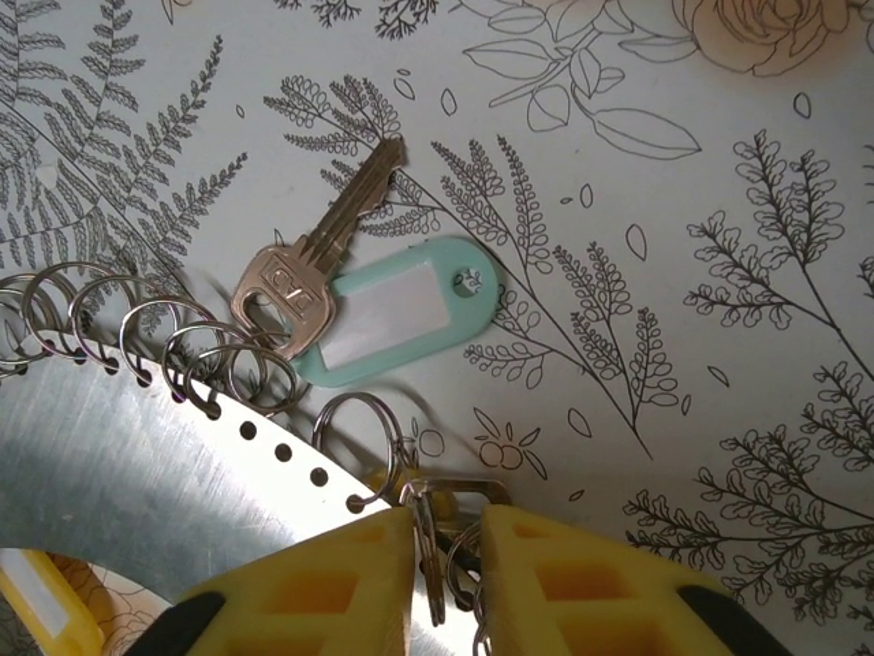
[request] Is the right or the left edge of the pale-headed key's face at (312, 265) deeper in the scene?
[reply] The left edge
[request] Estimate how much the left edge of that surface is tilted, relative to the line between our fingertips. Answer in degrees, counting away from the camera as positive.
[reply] 14
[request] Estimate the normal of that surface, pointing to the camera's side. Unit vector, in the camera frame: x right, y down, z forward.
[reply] (-0.25, 0.00, -0.97)
